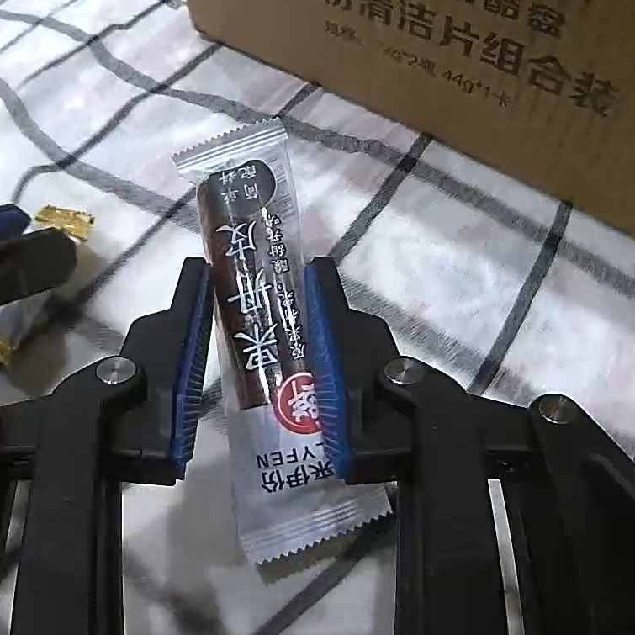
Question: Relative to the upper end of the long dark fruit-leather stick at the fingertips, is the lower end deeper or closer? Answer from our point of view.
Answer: Closer.

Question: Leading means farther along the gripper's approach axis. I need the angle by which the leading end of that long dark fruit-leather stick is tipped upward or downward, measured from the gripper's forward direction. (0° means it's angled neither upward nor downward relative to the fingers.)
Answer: 38° up.

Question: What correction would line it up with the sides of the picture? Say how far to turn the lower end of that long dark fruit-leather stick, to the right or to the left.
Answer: Turn it 8° left.

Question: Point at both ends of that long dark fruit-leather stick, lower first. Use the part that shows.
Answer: 299,573 and 237,125

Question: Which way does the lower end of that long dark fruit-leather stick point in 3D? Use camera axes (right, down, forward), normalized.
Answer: (0.17, 0.95, -0.27)

